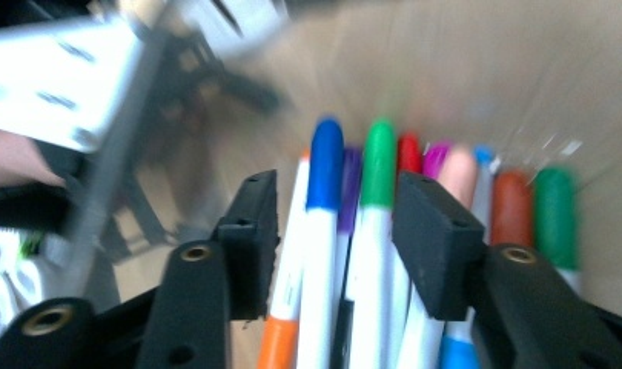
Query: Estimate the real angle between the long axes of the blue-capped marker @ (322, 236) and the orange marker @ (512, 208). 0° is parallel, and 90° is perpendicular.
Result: 5°
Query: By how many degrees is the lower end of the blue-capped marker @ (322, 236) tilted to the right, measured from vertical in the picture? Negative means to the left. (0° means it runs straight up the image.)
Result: -4
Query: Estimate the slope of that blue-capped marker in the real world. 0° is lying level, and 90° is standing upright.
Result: 1°
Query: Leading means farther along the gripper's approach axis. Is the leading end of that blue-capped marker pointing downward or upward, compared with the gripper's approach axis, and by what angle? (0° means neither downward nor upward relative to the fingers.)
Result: 59° upward
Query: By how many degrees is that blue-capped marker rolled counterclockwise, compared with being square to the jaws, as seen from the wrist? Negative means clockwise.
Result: -6
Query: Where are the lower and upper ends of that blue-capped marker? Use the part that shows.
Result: (312, 368) and (330, 117)
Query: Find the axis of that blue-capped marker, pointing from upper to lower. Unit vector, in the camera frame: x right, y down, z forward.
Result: x=-0.08, y=0.97, z=-0.22
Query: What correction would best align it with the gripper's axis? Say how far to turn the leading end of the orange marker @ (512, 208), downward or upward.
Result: turn it 57° downward
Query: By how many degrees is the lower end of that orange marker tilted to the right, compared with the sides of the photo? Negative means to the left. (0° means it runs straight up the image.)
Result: 0
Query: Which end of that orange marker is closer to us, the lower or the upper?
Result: the lower end
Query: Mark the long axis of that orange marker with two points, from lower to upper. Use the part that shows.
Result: (512, 245) and (511, 171)
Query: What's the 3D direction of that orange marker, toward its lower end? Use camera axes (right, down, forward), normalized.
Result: x=-0.15, y=0.95, z=-0.27
